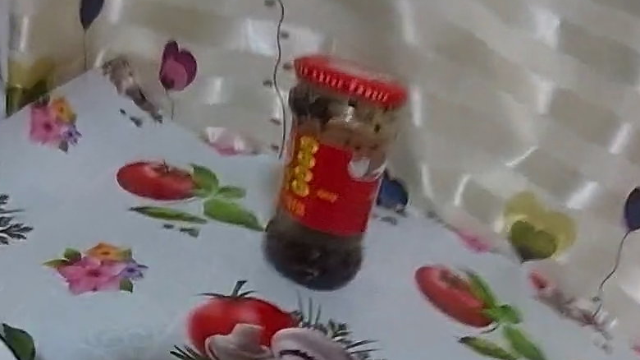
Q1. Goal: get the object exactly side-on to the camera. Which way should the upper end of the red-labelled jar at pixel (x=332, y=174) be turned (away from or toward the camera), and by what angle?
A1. Turn it away from the camera by 21 degrees

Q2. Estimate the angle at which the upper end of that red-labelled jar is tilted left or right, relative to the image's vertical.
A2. Right by 13 degrees

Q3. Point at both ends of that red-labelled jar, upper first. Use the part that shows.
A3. (x=354, y=62) and (x=303, y=285)

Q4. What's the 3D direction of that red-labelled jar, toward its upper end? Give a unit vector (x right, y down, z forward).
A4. [0.24, -0.90, -0.37]

